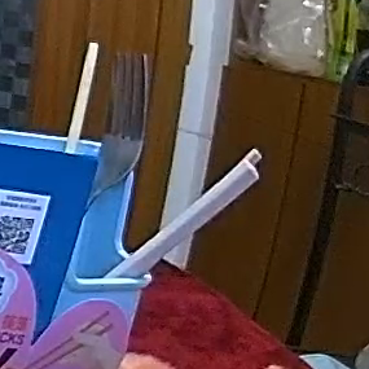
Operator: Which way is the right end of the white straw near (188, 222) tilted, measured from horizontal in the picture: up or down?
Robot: up
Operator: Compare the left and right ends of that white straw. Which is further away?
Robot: left
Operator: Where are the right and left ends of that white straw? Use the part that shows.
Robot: (263, 157) and (111, 284)
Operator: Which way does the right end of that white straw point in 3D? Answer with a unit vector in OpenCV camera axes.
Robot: x=0.77, y=-0.62, z=-0.18
